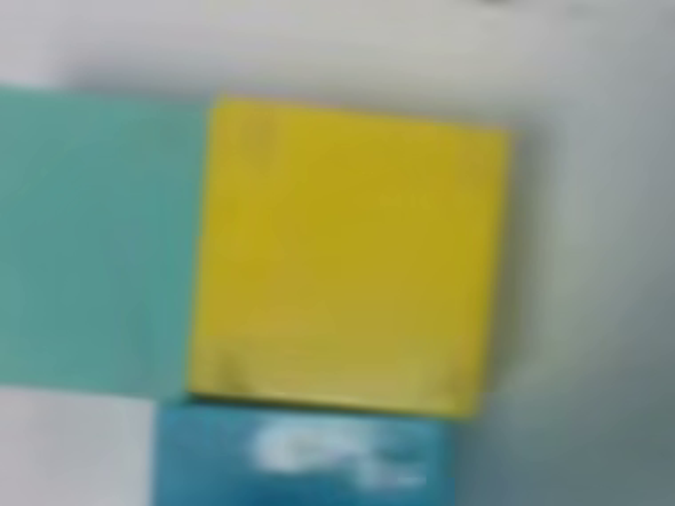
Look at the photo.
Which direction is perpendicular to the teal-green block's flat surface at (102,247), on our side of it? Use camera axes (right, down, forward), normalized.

(-0.18, -0.12, -0.98)

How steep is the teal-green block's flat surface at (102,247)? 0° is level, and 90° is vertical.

3 degrees

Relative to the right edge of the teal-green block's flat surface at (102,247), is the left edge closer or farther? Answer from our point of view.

farther

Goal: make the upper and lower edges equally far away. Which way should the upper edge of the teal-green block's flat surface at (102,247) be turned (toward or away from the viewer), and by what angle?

turn it toward the viewer by 7 degrees

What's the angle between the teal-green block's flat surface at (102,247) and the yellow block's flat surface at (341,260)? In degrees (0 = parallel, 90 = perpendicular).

3 degrees

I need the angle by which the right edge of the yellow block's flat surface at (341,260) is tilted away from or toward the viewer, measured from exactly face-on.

toward the viewer by 8 degrees

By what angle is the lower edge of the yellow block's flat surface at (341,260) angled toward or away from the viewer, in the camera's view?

toward the viewer by 5 degrees

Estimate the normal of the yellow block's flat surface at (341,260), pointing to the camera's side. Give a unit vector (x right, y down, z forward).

(-0.14, -0.10, -0.99)

